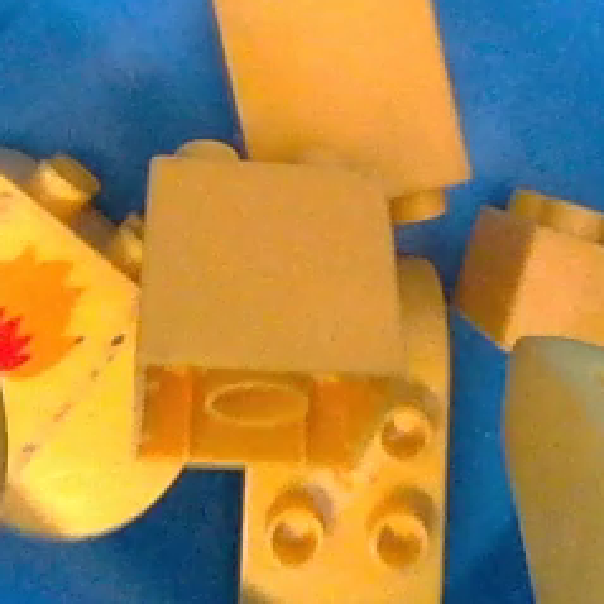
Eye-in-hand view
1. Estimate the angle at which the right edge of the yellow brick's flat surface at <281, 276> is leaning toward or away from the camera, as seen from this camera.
Away by 7 degrees.
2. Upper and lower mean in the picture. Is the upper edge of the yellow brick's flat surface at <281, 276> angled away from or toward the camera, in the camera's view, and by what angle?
Away by 27 degrees.
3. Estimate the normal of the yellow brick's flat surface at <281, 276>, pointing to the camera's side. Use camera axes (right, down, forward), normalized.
x=0.12, y=-0.43, z=-0.90
